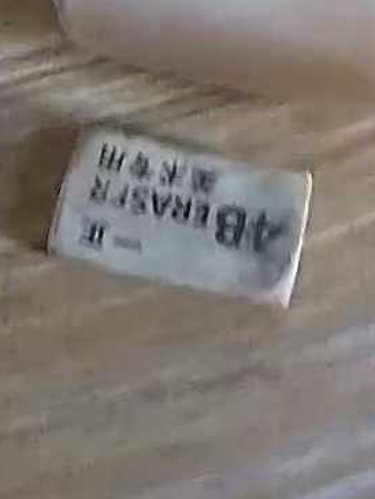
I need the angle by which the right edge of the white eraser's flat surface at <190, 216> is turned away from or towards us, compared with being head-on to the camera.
4° away

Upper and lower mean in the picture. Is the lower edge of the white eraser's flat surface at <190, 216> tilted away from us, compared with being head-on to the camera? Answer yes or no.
no

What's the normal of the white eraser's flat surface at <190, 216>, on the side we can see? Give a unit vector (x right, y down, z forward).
(0.07, -0.11, -0.99)

